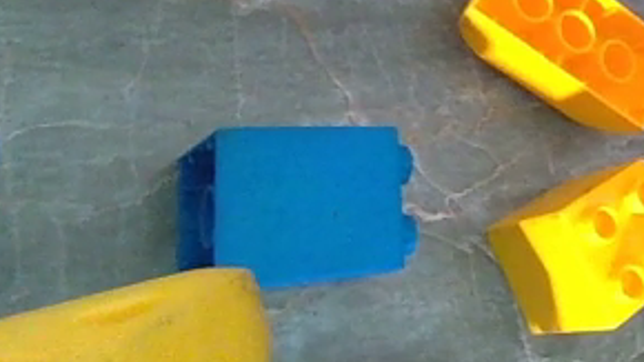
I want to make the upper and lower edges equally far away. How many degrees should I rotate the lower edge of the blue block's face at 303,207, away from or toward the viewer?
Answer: Turn it away from the viewer by 6°.
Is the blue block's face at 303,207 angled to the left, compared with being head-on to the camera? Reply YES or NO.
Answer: NO
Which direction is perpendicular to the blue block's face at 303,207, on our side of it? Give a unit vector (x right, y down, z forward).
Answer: [0.32, -0.12, -0.94]
